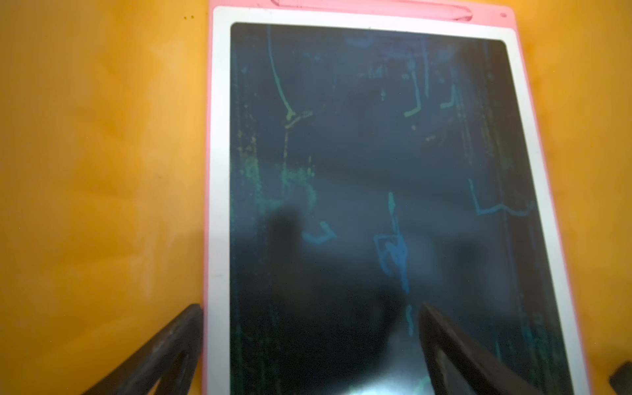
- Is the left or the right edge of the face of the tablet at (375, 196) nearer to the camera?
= Left
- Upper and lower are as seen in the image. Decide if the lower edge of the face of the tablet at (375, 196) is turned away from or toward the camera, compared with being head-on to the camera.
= Toward
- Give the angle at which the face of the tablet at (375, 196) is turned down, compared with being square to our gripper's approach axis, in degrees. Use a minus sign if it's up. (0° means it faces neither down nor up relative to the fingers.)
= -36
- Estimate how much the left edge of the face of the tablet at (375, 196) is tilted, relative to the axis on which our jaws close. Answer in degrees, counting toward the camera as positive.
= 9
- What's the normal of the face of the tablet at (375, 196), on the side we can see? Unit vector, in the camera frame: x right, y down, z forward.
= x=0.16, y=-0.14, z=-0.98
